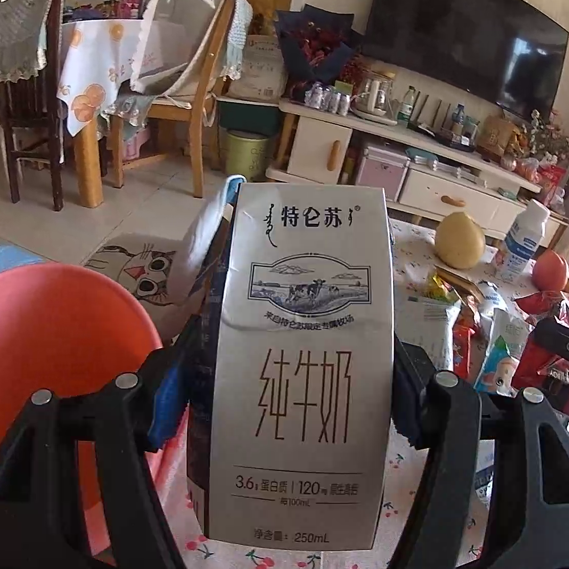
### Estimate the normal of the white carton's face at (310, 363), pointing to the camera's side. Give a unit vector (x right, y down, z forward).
x=-0.04, y=-0.29, z=-0.96

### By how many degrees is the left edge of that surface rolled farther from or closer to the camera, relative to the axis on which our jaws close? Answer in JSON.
{"direction": "farther", "degrees": 3}

